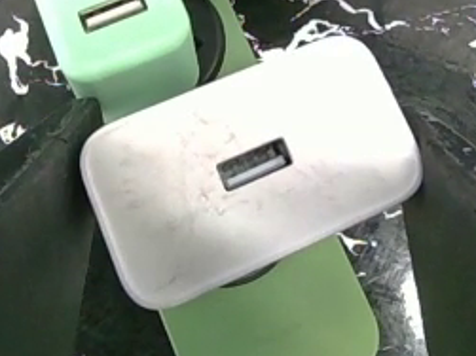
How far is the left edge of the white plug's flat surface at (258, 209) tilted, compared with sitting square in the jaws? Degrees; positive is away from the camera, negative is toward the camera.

-4

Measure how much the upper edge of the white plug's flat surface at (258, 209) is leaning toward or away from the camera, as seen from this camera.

5 deg away.

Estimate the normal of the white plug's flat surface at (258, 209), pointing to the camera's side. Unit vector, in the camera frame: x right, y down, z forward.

x=0.04, y=-0.13, z=-0.99

